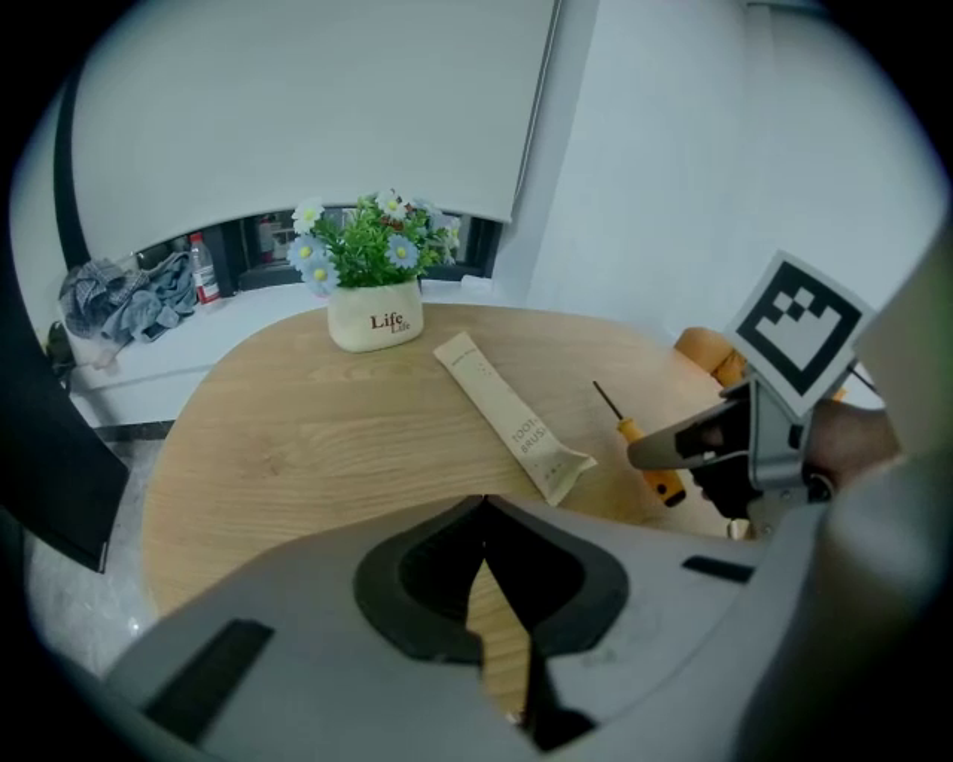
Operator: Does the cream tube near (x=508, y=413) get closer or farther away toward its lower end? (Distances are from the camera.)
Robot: closer
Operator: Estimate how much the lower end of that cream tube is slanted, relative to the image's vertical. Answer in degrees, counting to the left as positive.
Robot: -39
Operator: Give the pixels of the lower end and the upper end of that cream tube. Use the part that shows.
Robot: (x=571, y=492) and (x=448, y=338)
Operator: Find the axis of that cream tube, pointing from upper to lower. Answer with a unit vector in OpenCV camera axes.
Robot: [0.47, 0.61, -0.63]
